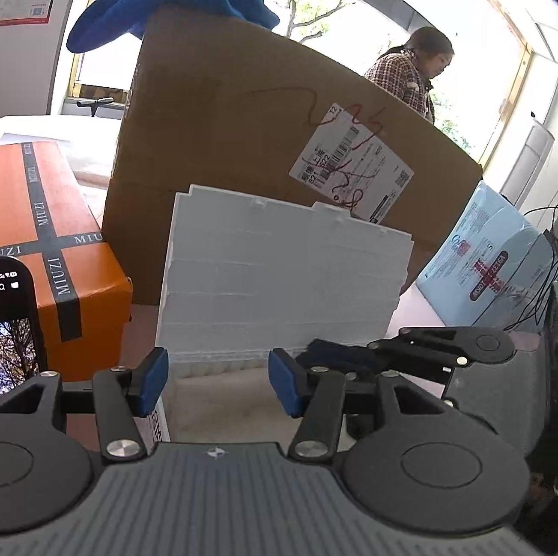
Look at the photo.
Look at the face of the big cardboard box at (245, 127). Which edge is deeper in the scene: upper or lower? Lower
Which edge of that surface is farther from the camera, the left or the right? Right
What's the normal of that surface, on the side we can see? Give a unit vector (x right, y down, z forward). (0.33, 0.65, -0.69)
